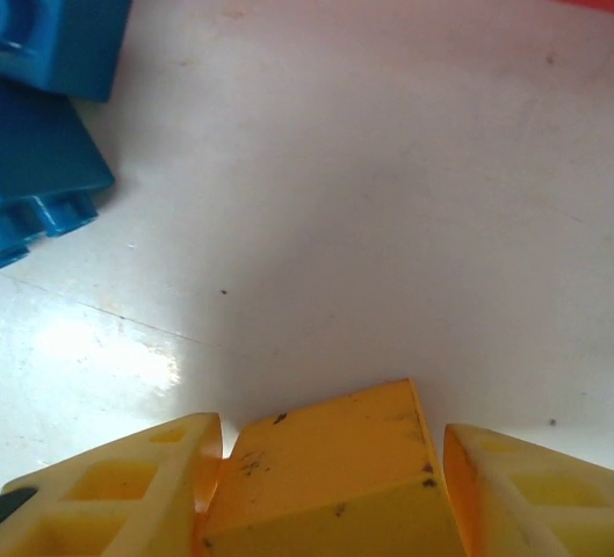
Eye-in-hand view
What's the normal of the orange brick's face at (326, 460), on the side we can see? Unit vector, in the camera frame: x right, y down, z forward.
[-0.32, -0.93, -0.20]
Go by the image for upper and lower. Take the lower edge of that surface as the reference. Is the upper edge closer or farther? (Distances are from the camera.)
Farther
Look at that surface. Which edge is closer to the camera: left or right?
Right
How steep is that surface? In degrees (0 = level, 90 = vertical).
87°
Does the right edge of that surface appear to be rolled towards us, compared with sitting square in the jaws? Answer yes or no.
Yes
